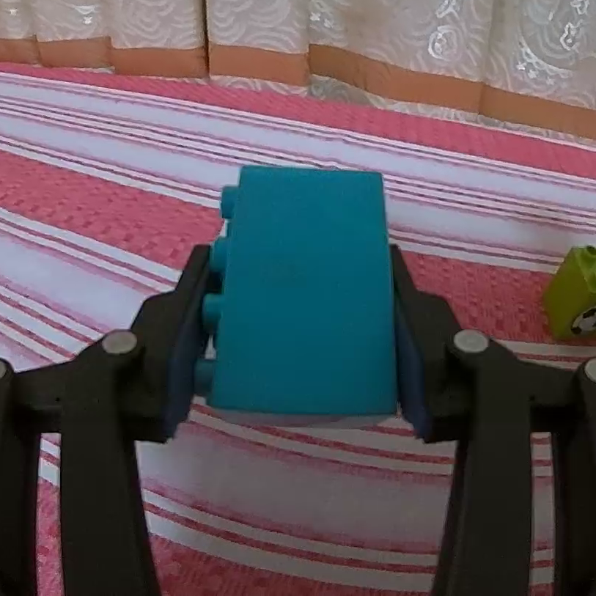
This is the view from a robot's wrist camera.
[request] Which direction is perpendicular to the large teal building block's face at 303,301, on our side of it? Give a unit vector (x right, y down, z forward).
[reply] (0.03, -0.37, -0.93)
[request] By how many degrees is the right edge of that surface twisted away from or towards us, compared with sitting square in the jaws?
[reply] 0°
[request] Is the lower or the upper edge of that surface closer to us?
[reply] the lower edge
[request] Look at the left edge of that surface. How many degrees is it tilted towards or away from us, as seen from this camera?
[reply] 2° towards us
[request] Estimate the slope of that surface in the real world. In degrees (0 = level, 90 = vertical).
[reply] 18°
